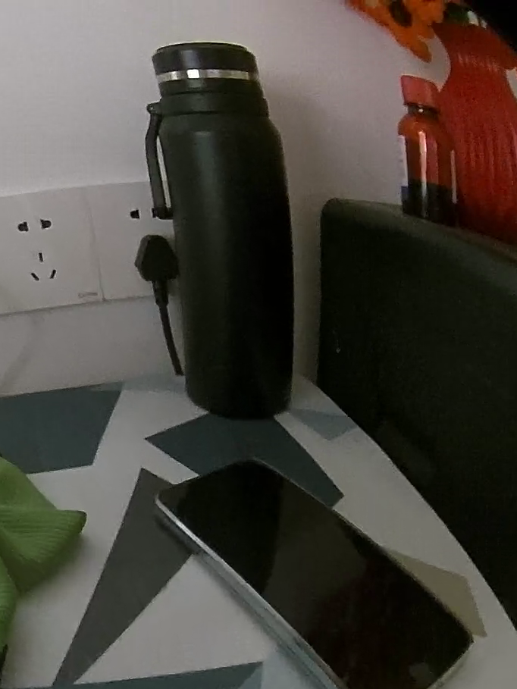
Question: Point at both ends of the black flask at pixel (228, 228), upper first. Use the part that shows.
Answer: (187, 43) and (242, 418)

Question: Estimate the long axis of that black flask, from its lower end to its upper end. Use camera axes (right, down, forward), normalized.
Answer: [0.00, -0.95, -0.30]

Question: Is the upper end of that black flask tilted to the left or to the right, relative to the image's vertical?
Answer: left

